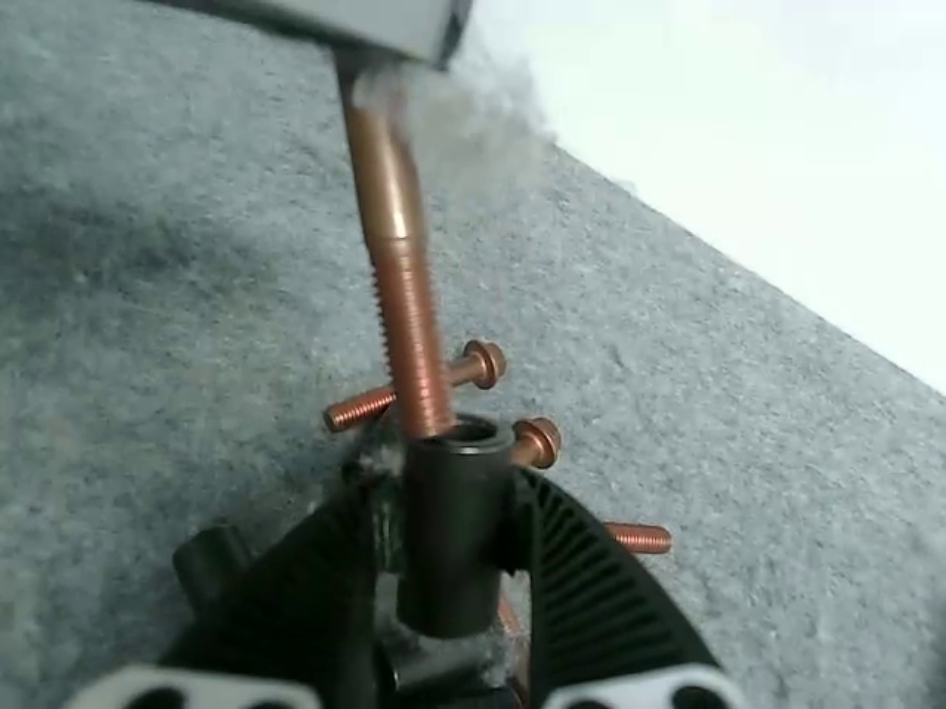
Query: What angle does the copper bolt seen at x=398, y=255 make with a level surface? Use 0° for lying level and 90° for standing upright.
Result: 50 degrees.
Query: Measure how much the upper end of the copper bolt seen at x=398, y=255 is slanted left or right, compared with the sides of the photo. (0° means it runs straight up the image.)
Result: 10 degrees left.
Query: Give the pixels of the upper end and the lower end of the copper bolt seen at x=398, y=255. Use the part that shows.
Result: x=363, y=53 and x=429, y=436
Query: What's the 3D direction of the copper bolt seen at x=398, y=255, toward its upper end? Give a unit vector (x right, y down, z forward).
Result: x=-0.15, y=-0.96, z=-0.22
